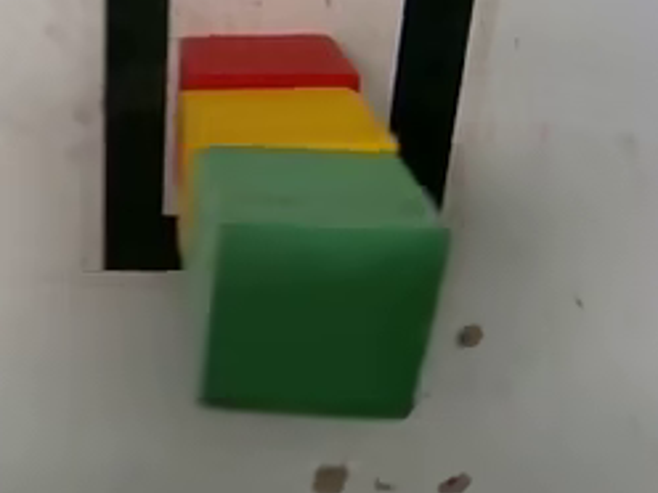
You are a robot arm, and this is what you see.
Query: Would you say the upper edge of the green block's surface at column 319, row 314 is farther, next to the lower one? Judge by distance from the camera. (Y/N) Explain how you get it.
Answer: Normal (right, down, forward): (0.22, 0.38, -0.90)
Result: N
